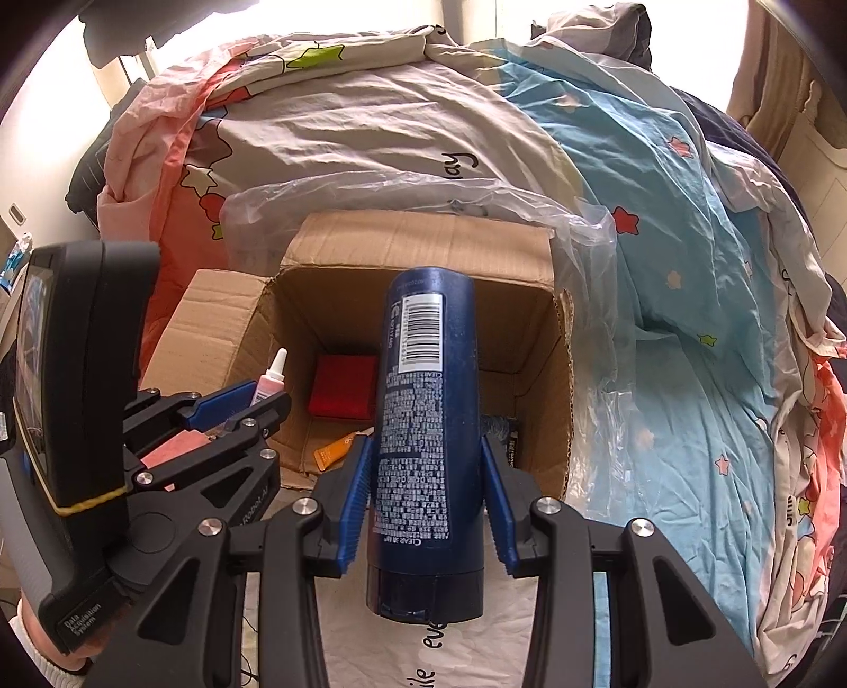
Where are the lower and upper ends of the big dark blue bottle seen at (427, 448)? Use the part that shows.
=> (427, 626) and (426, 267)
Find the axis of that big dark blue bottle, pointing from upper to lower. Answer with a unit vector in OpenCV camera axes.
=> x=0.00, y=0.89, z=-0.45
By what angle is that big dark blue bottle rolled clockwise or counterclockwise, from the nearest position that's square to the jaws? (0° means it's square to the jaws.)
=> 0°
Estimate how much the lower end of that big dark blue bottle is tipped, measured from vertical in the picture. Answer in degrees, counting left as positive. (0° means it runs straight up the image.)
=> 0
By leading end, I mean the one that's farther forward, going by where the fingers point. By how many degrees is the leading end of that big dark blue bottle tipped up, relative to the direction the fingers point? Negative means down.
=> 52
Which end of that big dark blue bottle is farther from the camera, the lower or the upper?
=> upper
